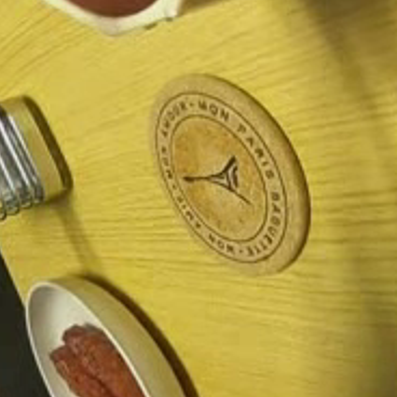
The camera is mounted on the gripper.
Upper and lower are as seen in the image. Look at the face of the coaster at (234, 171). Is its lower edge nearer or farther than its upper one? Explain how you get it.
Normal (right, down, forward): [-0.78, 0.35, -0.52]
Result: Farther
